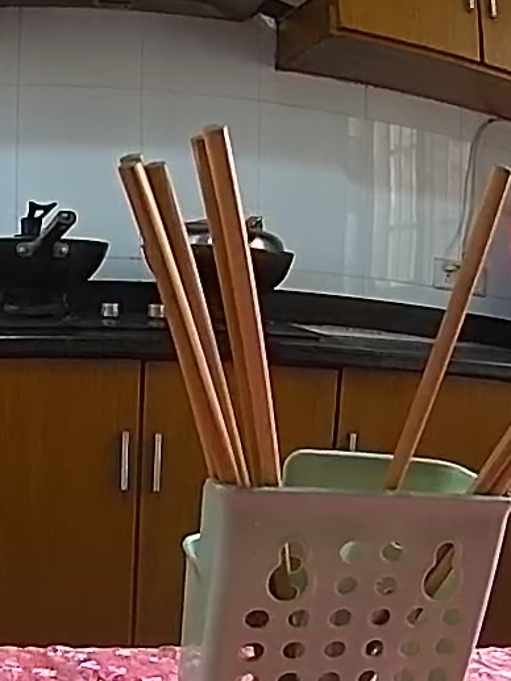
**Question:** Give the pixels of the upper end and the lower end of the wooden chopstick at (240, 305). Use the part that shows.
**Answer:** (204, 127) and (269, 486)

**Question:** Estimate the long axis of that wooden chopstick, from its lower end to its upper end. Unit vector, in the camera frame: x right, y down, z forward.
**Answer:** x=-0.13, y=-0.84, z=-0.53

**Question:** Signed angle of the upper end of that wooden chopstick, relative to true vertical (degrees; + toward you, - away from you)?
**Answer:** 30

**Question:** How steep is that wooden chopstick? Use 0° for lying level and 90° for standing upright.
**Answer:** 58 degrees.

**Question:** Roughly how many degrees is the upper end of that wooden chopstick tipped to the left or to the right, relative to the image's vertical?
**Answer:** Left by 10 degrees.

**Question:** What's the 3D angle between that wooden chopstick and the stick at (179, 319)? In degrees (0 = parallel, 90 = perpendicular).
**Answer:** 8 degrees.

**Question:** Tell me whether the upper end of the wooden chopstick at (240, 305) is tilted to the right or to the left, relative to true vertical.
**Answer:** Left.

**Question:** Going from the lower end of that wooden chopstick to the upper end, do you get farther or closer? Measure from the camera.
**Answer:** Closer.

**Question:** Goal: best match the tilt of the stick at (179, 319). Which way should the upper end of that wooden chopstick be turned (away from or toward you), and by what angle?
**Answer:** Turn it away from me by 8 degrees.

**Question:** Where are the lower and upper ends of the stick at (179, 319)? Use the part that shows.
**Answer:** (226, 484) and (128, 156)

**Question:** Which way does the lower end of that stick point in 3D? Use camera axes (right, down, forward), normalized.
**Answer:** x=0.20, y=0.89, z=0.41

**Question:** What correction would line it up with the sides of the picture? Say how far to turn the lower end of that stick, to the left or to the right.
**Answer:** Turn it left by 17 degrees.

